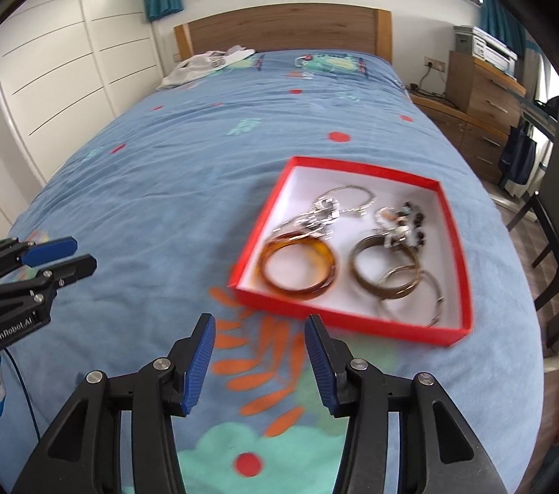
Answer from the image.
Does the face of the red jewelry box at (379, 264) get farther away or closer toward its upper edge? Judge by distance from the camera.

Farther away.

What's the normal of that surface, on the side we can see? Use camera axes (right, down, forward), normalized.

[-0.10, -0.63, -0.77]

